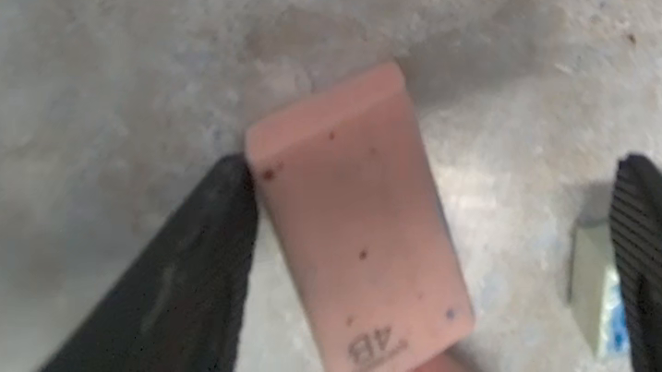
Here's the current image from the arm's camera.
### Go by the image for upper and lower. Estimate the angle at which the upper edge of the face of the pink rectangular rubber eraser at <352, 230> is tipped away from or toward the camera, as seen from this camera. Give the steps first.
Normal (right, down, forward): (0.08, 0.56, -0.82)
Result: toward by 37 degrees

